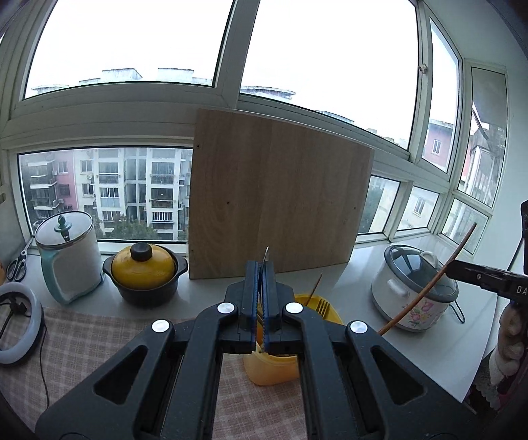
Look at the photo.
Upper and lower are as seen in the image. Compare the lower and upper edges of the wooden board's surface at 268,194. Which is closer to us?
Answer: upper
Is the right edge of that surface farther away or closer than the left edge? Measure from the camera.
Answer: farther away
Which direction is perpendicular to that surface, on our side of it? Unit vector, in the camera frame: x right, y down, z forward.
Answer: x=0.37, y=0.33, z=-0.87
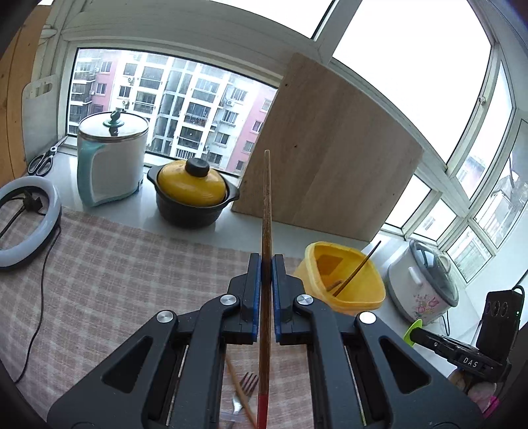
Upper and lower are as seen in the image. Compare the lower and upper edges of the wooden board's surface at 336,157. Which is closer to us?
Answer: upper
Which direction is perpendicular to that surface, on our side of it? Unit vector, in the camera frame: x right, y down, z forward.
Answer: x=0.19, y=0.55, z=-0.81
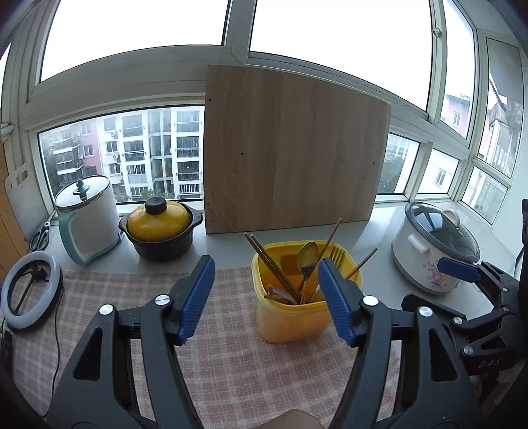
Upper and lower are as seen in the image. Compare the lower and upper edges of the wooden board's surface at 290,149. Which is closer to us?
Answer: upper
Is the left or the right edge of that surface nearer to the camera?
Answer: left
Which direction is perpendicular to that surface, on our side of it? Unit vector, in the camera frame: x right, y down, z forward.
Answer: x=0.27, y=0.44, z=-0.86
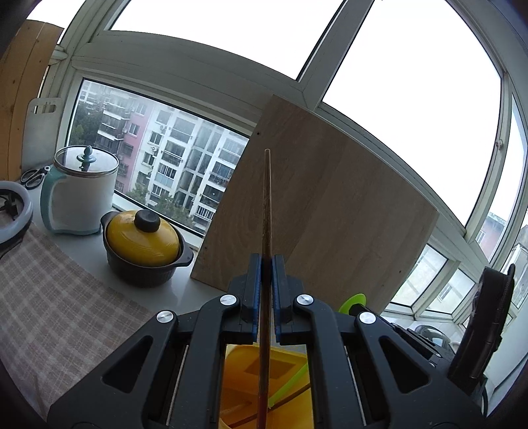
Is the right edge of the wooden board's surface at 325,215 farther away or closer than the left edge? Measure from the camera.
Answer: farther away
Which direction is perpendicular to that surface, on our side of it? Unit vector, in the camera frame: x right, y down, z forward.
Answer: x=0.07, y=0.26, z=-0.96
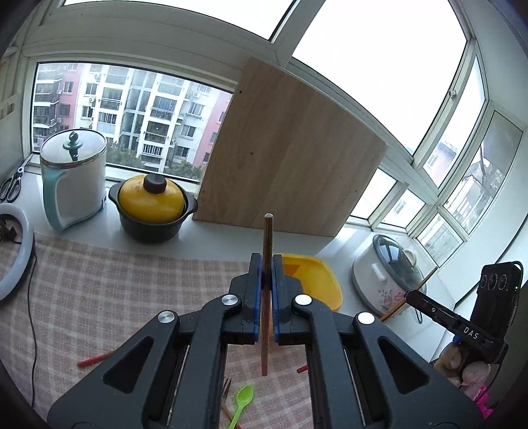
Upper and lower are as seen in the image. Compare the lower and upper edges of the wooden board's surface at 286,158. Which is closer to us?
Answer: upper
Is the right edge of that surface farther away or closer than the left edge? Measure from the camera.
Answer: farther away
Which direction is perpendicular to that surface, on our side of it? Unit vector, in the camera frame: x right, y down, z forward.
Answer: x=0.34, y=0.57, z=-0.75
